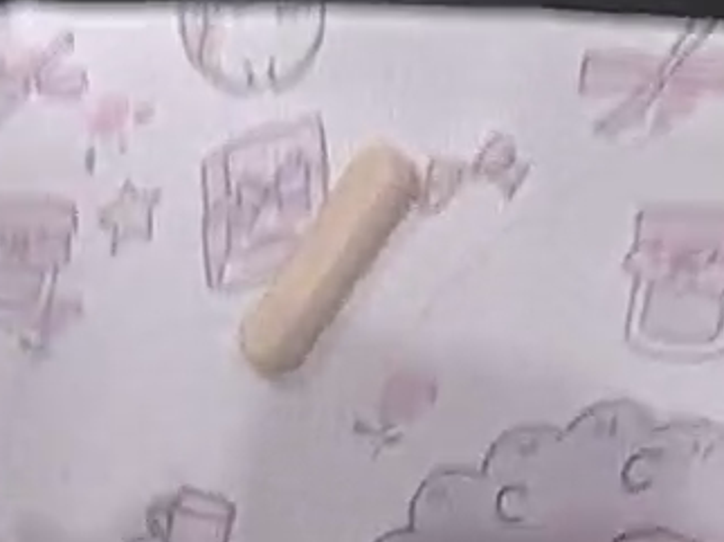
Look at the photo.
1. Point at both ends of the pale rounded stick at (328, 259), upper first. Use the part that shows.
(403, 150) and (256, 369)
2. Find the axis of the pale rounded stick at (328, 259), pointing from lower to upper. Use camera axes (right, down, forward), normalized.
(0.56, -0.83, 0.08)
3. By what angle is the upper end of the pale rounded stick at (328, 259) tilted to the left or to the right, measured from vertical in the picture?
To the right by 34°
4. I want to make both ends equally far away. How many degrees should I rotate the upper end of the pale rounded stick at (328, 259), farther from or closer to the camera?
Turn it closer to the camera by 4°
